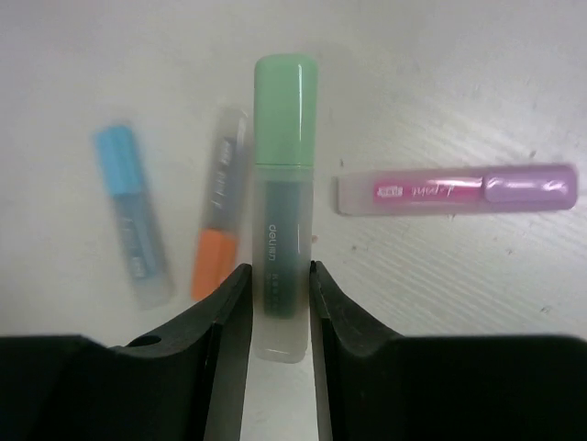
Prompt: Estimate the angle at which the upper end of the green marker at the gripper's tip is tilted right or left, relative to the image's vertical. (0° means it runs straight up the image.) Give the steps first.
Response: Ends: upper (282, 54); lower (283, 362)
Result: 0 degrees

